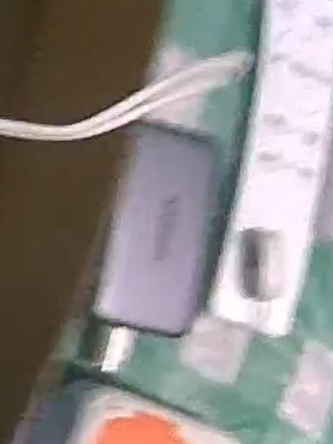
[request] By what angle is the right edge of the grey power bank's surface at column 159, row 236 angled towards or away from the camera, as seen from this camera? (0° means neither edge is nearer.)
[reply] 27° away from the camera
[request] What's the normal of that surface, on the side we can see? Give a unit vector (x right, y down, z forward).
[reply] [0.47, -0.01, -0.88]
